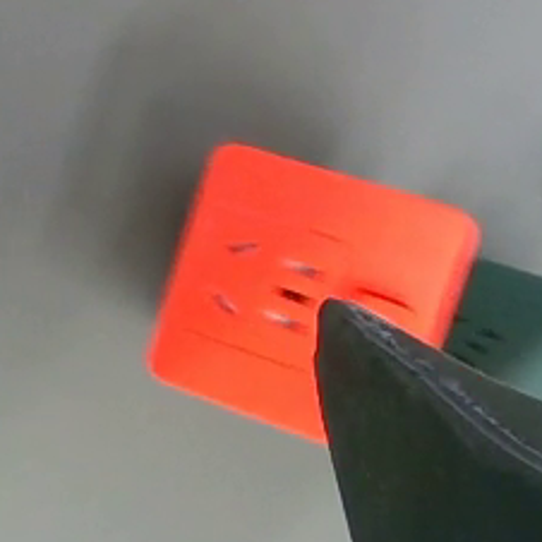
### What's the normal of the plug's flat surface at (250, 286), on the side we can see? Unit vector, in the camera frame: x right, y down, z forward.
(-0.09, 0.04, -1.00)

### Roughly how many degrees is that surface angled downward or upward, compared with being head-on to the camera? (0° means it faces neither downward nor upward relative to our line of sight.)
3° down

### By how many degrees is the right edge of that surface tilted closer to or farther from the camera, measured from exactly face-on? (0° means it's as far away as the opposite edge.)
6° closer

